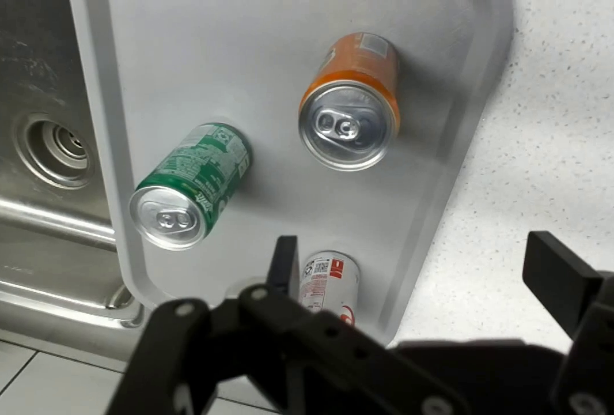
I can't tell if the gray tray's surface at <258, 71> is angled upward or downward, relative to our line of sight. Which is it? down
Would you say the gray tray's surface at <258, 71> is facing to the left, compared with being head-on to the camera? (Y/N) Y
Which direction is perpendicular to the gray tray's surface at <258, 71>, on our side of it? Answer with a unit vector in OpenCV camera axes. x=-0.19, y=0.57, z=-0.80
